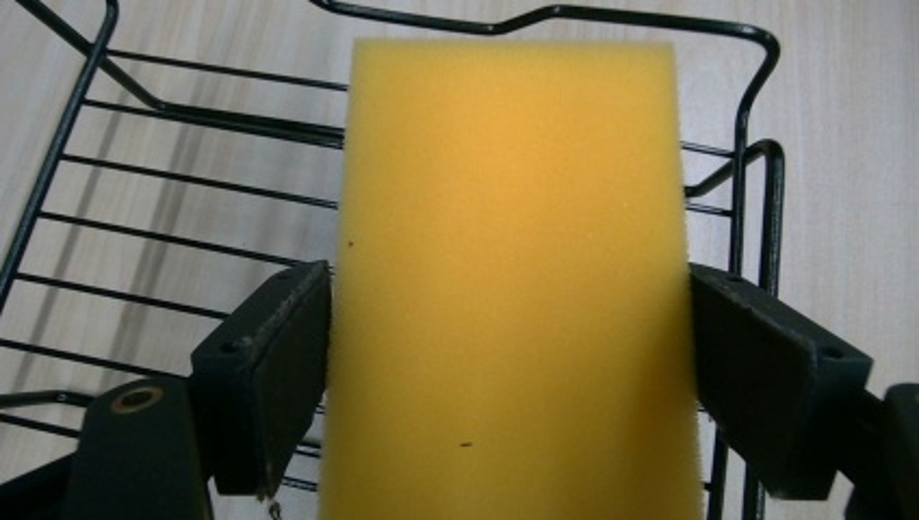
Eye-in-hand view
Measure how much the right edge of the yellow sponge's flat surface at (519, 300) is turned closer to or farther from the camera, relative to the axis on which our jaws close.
0 degrees
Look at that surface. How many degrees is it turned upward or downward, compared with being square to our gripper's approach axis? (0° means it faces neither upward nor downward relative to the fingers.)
Upward by 27 degrees
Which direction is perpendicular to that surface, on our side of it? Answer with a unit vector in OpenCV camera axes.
(0.00, -0.17, -0.99)
